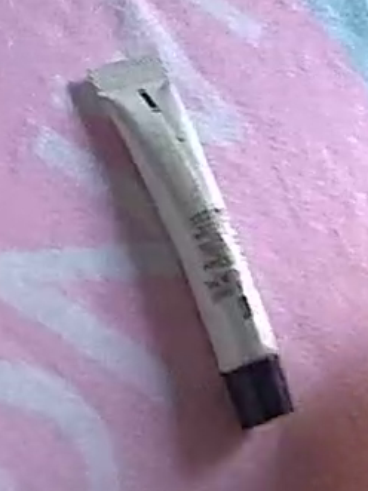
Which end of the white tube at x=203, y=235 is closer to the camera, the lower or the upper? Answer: the lower end
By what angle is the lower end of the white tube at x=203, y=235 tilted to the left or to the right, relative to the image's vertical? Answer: 22° to the right
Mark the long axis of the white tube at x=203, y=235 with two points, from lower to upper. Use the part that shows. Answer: x=266, y=422 and x=120, y=56
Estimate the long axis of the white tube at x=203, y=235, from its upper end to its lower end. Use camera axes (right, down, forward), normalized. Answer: x=0.37, y=0.90, z=-0.22
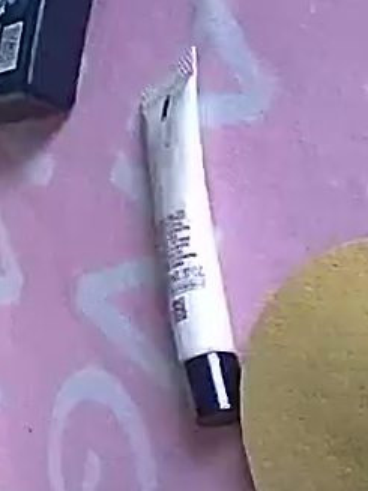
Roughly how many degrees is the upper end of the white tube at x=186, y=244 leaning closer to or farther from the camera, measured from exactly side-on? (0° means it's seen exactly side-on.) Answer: 26° farther from the camera
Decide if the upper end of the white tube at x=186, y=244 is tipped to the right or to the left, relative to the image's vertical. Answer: to the left
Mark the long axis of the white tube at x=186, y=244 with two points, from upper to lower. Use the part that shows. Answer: x=168, y=58 and x=224, y=426
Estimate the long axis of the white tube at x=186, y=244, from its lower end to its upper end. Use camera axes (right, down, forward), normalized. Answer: x=-0.14, y=-0.89, z=0.42
